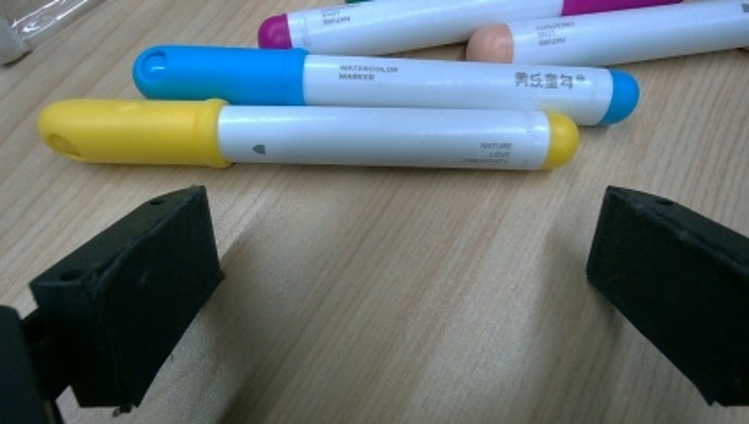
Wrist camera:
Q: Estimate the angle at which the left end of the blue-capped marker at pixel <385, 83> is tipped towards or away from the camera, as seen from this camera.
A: 2° towards
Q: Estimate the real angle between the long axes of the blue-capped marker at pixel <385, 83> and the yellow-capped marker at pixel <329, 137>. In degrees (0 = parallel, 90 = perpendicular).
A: 1°
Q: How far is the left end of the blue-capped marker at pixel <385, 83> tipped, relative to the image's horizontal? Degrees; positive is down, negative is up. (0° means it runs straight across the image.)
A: -2
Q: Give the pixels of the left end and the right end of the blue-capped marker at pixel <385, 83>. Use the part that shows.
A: <133, 73> and <639, 94>
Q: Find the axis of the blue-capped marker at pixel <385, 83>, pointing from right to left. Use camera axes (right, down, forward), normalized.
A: [-1.00, -0.04, -0.01]
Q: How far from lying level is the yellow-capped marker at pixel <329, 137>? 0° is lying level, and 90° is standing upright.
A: 1°
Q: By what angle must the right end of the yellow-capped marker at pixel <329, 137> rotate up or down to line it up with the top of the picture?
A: turn it 2° up
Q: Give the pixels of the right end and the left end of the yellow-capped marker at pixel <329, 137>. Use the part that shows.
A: <578, 144> and <39, 130>
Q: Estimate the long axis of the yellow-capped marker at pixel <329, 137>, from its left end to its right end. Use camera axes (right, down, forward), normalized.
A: [1.00, 0.02, 0.02]
